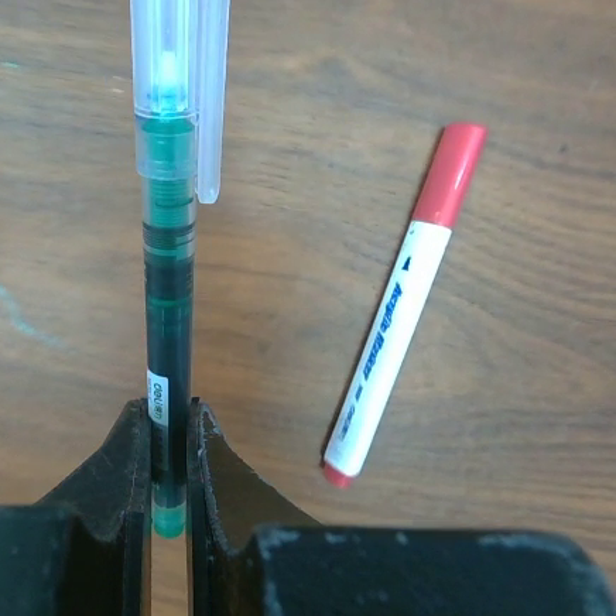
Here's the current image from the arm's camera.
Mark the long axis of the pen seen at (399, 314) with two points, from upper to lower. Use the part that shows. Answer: (469, 123) and (334, 484)
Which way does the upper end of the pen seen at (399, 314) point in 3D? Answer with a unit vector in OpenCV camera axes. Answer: [0.30, -0.95, -0.11]
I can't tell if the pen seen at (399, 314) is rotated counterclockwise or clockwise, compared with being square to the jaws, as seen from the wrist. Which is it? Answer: CW
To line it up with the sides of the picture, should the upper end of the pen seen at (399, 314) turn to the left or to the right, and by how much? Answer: turn it left by 20 degrees
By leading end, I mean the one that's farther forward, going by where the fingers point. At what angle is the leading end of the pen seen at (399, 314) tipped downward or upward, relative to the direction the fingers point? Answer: up by 54 degrees
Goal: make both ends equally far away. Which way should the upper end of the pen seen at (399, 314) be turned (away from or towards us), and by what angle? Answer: turn it away from us by 5 degrees
